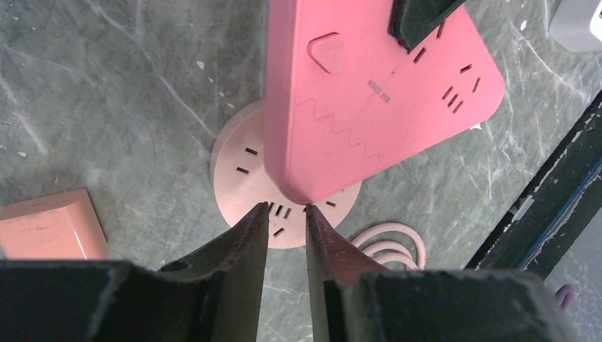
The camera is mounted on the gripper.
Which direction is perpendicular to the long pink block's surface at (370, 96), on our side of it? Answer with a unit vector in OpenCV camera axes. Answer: x=0.41, y=0.40, z=-0.82
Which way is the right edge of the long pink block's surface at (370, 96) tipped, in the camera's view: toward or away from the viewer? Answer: away from the viewer
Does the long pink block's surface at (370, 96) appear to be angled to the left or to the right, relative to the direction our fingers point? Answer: to the right
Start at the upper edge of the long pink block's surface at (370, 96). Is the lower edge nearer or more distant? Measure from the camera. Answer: more distant
